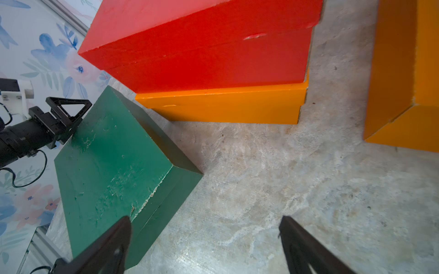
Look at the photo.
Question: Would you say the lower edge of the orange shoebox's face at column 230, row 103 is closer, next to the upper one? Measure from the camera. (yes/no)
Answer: No

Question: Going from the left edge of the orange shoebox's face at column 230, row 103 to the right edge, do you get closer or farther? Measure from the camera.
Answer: Closer

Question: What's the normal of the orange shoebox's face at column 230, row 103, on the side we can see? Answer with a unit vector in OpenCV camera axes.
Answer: x=-0.19, y=0.94, z=-0.27

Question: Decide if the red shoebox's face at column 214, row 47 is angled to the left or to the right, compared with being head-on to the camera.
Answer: Left

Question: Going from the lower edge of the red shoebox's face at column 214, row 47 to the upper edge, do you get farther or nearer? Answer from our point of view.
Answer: Nearer

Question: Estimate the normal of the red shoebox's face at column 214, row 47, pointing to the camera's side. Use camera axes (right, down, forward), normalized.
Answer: x=-0.20, y=0.95, z=-0.24

